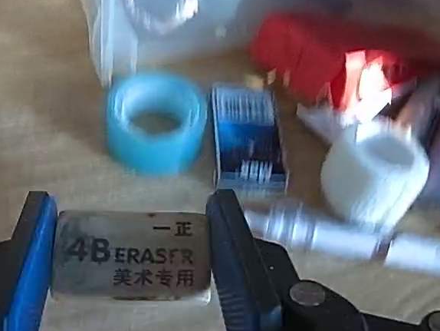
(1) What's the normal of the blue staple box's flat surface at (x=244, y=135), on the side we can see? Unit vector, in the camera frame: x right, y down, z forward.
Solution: [0.19, -0.58, -0.79]
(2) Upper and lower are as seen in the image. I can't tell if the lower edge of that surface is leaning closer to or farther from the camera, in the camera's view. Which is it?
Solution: Closer.
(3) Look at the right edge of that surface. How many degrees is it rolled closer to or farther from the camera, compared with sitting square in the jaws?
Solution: Farther by 2 degrees.
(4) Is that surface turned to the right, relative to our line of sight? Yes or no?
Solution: Yes.
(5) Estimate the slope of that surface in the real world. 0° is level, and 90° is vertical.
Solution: 1 degree.
